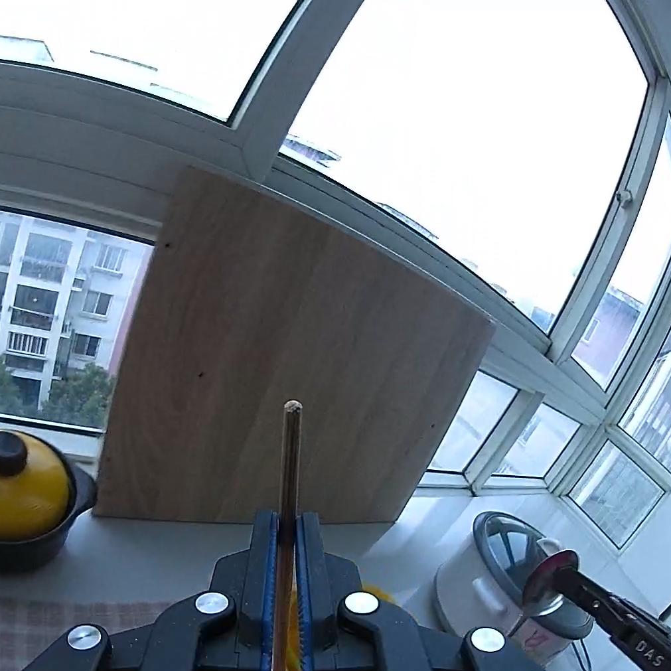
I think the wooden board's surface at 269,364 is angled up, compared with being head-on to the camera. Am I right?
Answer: No.
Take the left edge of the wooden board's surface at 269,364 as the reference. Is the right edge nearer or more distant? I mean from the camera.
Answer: More distant.
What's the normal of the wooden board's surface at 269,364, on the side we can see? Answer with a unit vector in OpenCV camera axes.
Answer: (0.53, 0.31, -0.79)
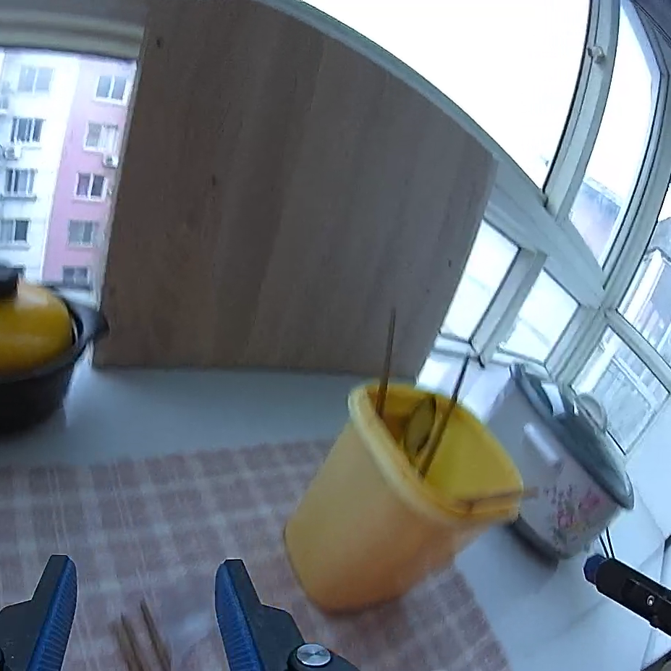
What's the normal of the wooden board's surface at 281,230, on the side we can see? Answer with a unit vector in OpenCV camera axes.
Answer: (0.61, 0.45, -0.65)
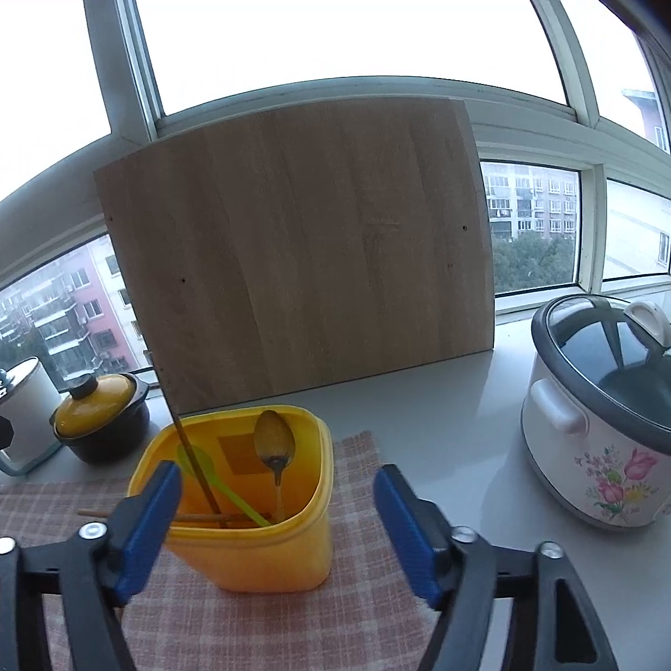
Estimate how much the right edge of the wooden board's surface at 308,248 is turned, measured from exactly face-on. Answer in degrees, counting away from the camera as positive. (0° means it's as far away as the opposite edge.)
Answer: 5
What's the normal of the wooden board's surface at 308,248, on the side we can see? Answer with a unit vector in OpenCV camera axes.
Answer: (0.16, 0.33, -0.93)
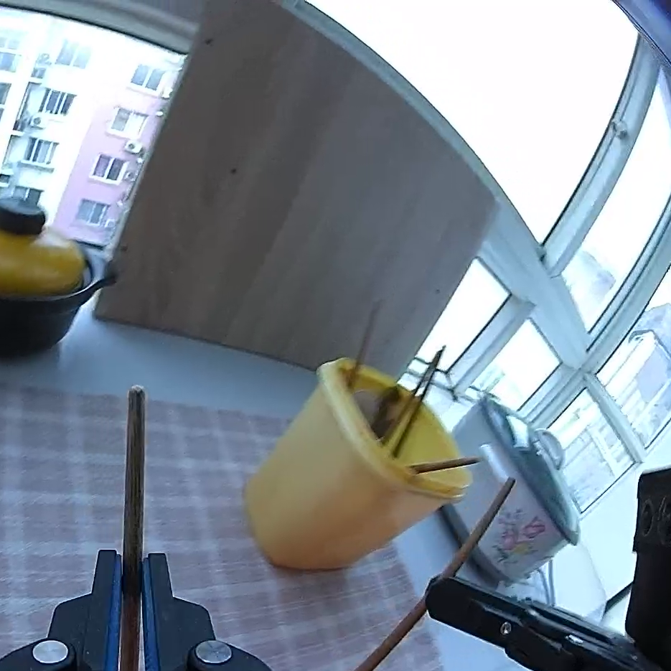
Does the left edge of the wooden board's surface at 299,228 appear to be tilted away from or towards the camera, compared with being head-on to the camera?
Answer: Towards the camera.
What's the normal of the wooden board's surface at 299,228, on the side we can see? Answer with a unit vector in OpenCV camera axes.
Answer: (0.55, 0.52, -0.66)
